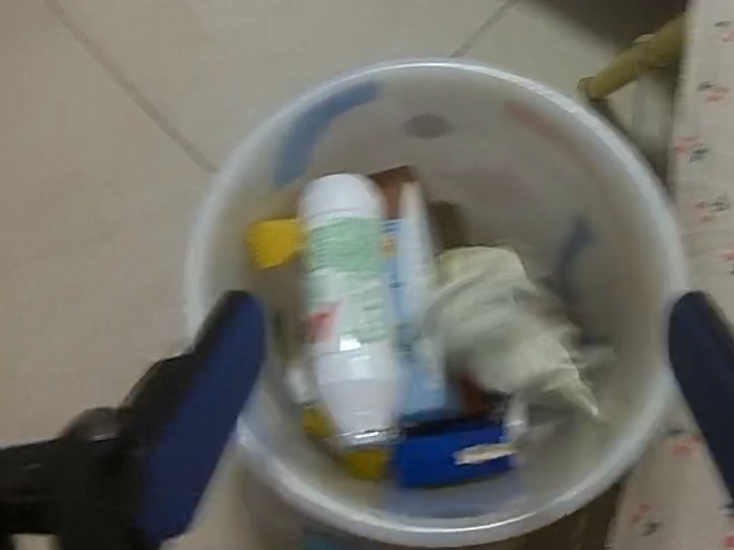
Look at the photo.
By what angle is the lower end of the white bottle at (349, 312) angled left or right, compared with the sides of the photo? Right by 6 degrees.
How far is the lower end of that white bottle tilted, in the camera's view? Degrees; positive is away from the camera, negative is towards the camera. -17
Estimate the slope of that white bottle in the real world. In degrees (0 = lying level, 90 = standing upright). 5 degrees.
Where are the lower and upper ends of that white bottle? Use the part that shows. (365, 449) and (338, 174)
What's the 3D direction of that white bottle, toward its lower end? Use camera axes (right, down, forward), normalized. x=0.09, y=0.94, z=-0.34
